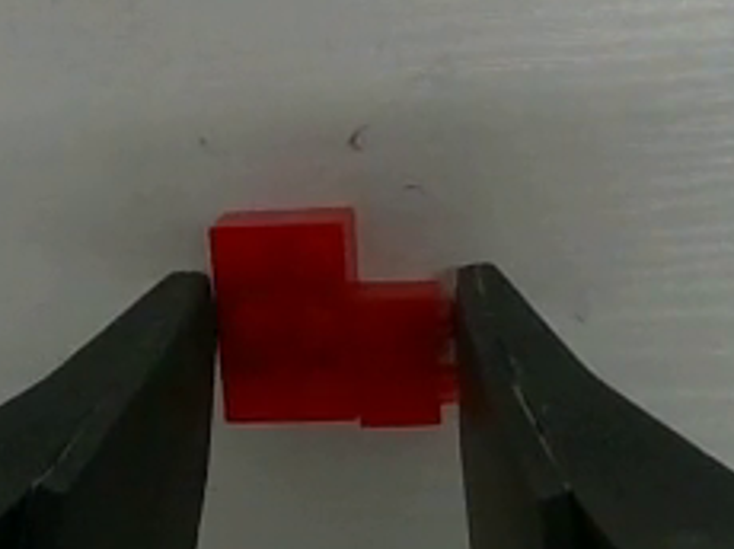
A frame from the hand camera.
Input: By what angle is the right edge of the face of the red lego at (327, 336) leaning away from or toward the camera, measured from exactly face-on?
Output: toward by 5°
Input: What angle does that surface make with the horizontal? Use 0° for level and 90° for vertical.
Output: 4°
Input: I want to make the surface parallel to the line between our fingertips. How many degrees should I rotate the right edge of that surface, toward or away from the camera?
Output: turn it away from the camera by 2°
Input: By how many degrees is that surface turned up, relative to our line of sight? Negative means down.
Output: -15
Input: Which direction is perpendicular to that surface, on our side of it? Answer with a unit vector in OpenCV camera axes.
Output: (-0.05, 0.22, -0.98)
